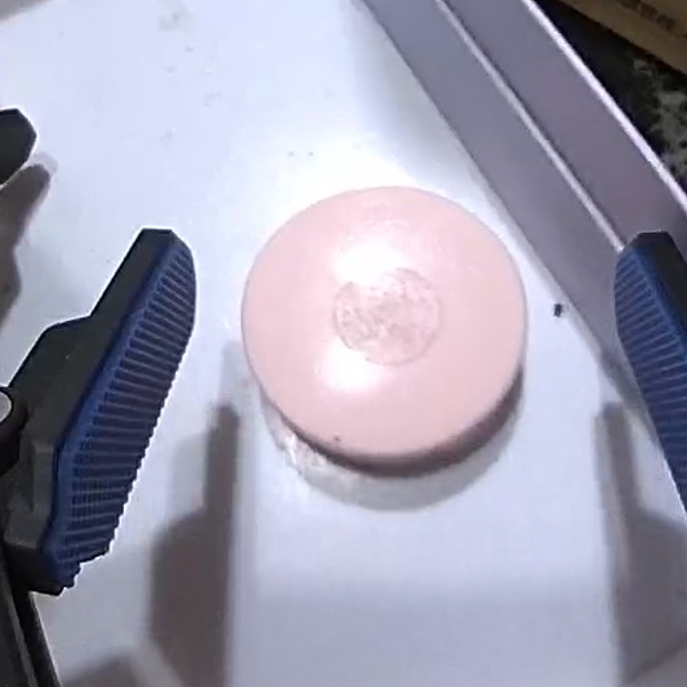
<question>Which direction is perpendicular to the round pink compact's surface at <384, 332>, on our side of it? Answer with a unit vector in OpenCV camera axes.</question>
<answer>[-0.09, -0.22, -0.97]</answer>
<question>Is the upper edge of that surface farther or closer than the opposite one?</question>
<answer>Farther.</answer>
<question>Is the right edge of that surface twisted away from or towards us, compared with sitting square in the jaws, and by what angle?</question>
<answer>2 deg towards.</answer>
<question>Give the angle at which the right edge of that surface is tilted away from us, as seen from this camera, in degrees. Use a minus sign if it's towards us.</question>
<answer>-3</answer>
